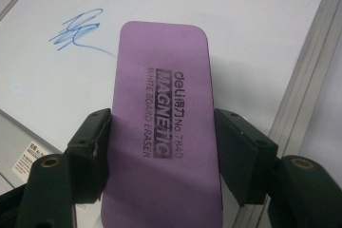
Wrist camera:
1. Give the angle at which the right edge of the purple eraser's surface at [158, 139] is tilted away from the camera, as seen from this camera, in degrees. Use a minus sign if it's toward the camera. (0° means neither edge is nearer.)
4
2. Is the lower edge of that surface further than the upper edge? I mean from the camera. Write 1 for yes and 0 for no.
0
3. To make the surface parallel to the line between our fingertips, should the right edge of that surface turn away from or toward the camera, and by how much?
turn it 2 degrees away from the camera
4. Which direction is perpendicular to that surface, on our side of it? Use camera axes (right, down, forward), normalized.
(0.12, -0.31, -0.94)
